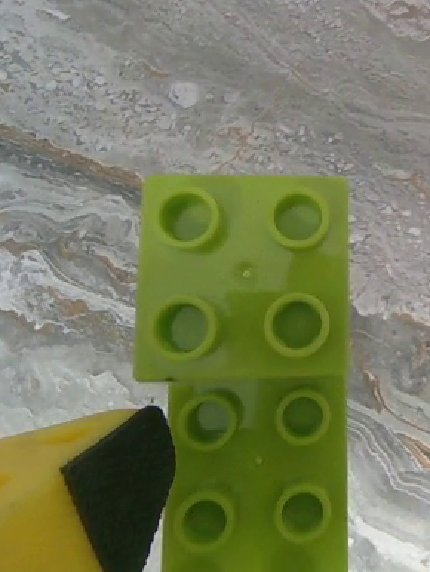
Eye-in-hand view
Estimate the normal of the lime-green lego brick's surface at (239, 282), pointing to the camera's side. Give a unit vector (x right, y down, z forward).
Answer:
x=-0.17, y=-0.04, z=-0.99
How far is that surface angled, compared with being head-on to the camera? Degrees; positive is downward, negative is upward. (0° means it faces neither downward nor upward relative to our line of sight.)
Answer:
-2
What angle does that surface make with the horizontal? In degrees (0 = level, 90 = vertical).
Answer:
2 degrees
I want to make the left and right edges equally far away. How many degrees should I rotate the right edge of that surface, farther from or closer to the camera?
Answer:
Turn it 8 degrees farther from the camera
